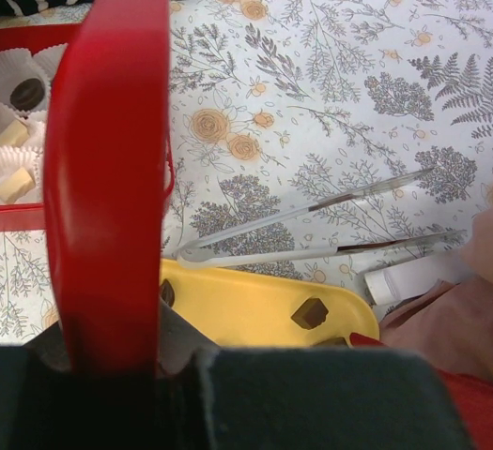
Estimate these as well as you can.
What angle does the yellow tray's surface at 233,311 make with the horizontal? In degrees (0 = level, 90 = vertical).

1°

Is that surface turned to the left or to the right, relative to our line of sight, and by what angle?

12° right

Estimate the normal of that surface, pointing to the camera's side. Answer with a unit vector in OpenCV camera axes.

x=0.24, y=-0.30, z=-0.92

